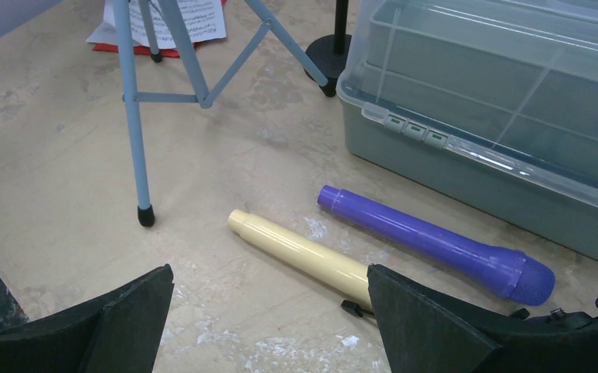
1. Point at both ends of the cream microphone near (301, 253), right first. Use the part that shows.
(378, 293) and (229, 216)
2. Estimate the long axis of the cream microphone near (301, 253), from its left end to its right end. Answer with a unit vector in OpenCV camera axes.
[0.87, 0.37, -0.33]
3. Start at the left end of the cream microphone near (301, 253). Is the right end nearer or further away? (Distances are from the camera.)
Nearer.
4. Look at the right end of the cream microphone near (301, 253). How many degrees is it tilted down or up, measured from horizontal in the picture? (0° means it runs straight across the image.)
27° down.
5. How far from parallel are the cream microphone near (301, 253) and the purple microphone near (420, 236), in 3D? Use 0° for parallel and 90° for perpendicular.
1°.
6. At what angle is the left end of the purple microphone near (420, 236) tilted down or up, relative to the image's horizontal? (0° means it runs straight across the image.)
23° up.
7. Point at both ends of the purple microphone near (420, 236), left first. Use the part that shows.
(320, 193) and (551, 292)
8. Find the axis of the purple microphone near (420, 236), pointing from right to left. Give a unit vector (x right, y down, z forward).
[-0.86, -0.37, 0.35]
